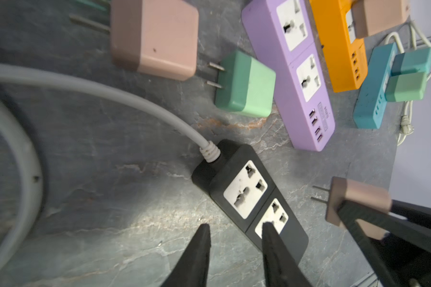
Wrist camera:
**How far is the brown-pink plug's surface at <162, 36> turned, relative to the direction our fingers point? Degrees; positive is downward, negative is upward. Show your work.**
Normal (right, down, forward): [0.54, 0.12, -0.84]
Fingers: [0.08, -0.46, 0.88]
Result: -18

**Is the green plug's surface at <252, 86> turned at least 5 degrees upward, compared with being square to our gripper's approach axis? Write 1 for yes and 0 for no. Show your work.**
Normal (right, down, forward): [0.49, 0.11, -0.86]
Fingers: [0.08, -0.46, 0.88]
Result: 1

